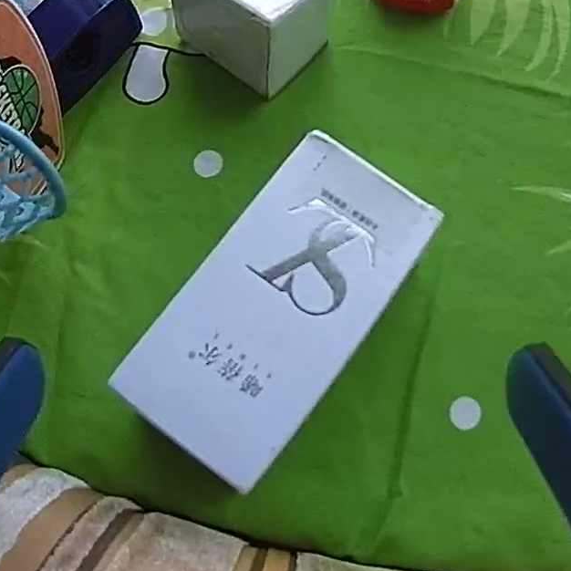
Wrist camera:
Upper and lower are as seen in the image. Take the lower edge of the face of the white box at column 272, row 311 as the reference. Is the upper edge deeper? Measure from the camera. yes
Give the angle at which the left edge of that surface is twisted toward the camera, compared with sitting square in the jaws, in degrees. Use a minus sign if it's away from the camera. -2
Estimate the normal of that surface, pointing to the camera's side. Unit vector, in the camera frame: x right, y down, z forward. x=-0.02, y=-0.23, z=-0.97
